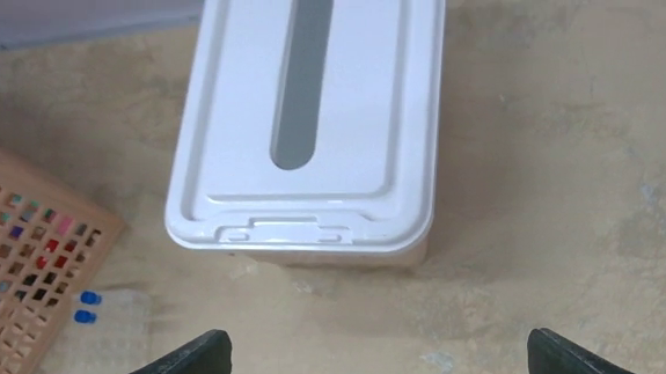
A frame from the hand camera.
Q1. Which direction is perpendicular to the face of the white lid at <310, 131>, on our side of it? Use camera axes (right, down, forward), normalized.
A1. [-0.31, -0.39, -0.87]

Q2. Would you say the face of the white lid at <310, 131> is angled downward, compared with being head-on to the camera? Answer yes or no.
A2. no

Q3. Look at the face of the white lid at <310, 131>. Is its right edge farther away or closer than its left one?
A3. closer

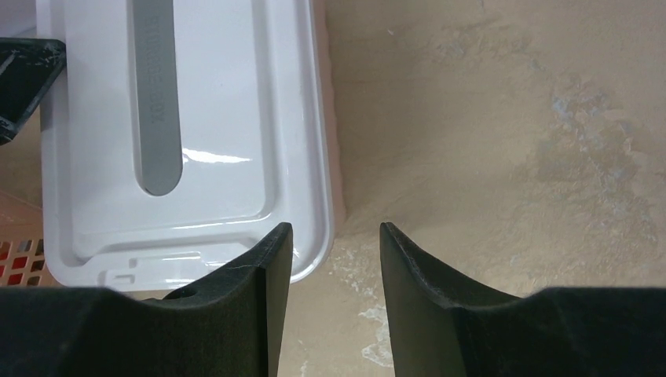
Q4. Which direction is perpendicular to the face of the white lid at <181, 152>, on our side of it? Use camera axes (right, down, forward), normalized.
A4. [-0.27, -0.05, -0.96]

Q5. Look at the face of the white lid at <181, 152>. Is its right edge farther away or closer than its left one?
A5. closer

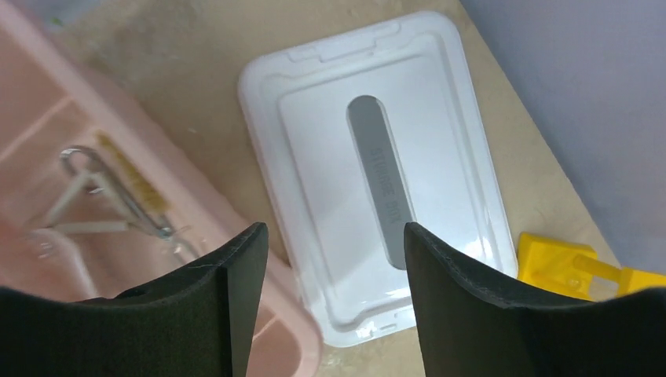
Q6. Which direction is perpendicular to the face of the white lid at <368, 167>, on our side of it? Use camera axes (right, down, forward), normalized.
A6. [0.03, 0.05, -1.00]

